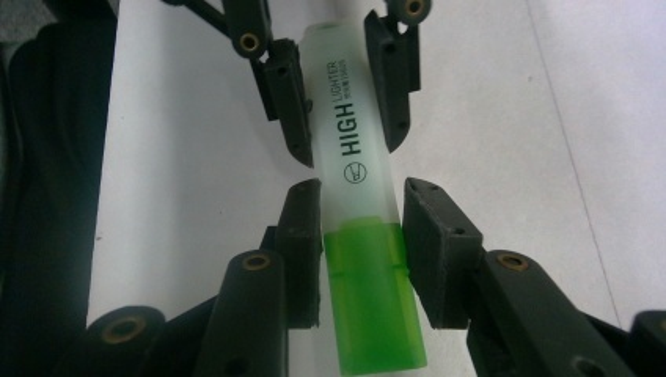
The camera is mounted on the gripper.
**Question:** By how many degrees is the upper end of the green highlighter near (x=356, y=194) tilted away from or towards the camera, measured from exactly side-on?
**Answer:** 21 degrees away from the camera

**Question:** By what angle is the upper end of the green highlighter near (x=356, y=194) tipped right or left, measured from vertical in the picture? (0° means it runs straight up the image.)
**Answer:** 9 degrees left

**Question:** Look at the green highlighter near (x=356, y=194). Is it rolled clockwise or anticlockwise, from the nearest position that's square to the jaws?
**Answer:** anticlockwise

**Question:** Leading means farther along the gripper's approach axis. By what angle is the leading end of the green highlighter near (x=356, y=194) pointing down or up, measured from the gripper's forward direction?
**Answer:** 54 degrees up

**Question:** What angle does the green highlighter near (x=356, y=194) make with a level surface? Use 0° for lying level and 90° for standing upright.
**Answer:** 3 degrees

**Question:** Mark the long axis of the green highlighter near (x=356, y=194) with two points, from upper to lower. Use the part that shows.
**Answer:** (x=328, y=22) and (x=384, y=372)

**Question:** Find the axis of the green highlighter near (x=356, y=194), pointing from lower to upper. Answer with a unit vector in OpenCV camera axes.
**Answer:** [-0.13, -0.94, 0.31]

